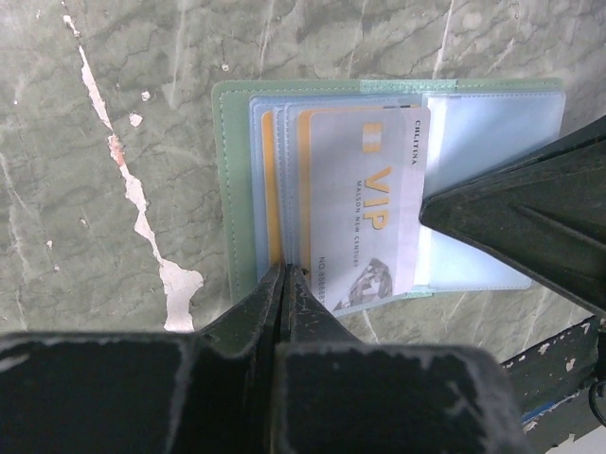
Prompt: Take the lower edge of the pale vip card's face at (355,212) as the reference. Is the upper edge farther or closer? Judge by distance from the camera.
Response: closer

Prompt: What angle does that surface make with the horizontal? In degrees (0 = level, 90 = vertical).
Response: 2 degrees

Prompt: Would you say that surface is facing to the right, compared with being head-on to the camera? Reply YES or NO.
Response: YES

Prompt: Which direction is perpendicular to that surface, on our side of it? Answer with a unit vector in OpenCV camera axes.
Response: [0.35, 0.26, -0.90]

